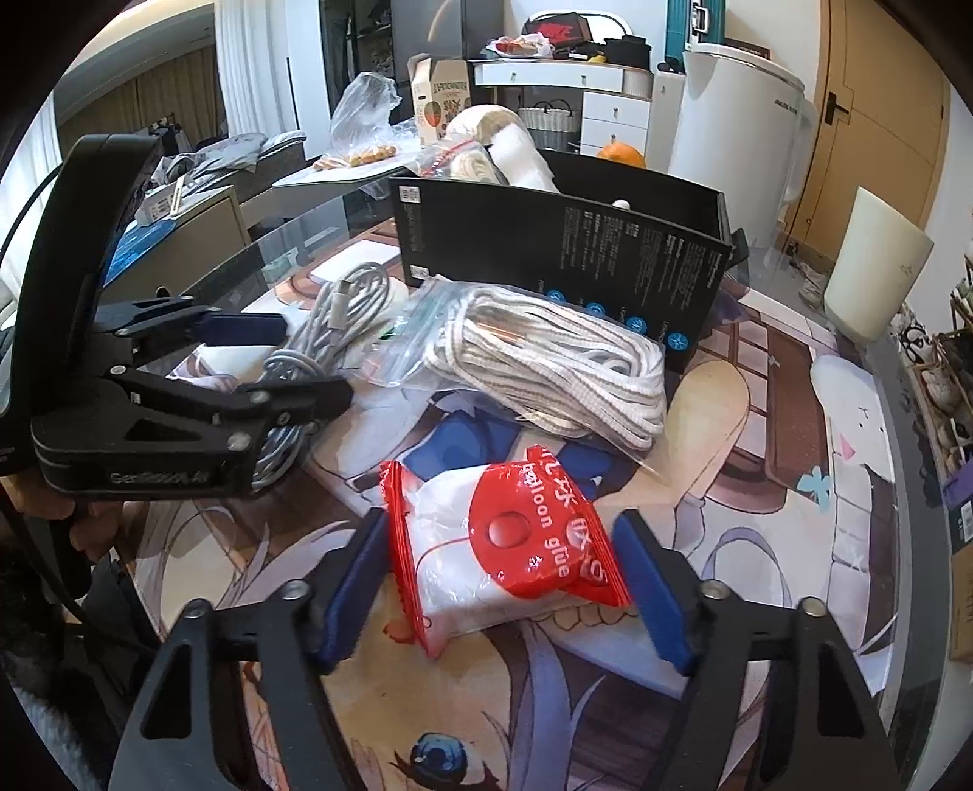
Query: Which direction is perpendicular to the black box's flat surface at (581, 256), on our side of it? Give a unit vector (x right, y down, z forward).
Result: [-0.49, 0.65, -0.58]
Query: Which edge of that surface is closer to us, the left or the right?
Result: the right edge
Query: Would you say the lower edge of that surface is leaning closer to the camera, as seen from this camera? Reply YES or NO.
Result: NO
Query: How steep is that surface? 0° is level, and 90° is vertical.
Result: 89°
